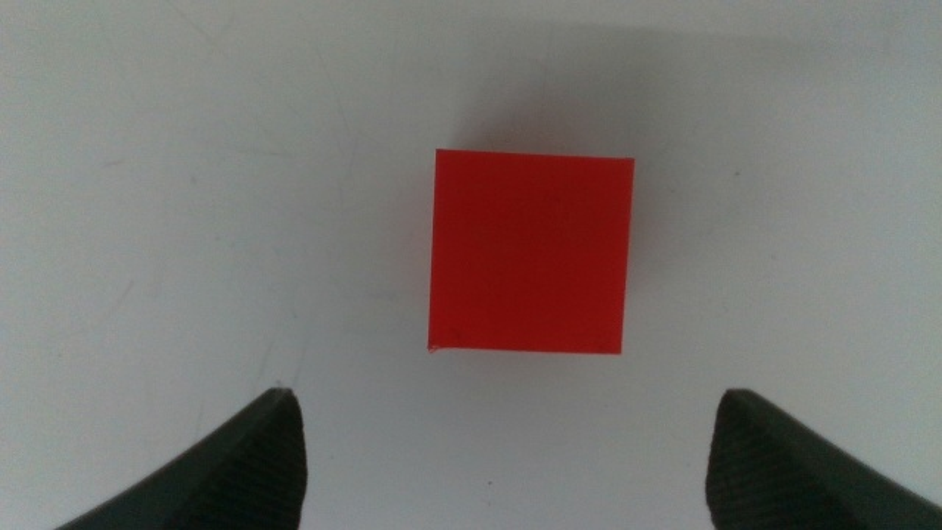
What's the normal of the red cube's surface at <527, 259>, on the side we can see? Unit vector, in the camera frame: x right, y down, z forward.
(0.01, 0.11, -0.99)

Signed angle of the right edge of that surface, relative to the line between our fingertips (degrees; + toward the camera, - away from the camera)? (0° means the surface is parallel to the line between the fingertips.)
-1

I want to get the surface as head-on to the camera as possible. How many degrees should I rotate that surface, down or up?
Turn it 6° up

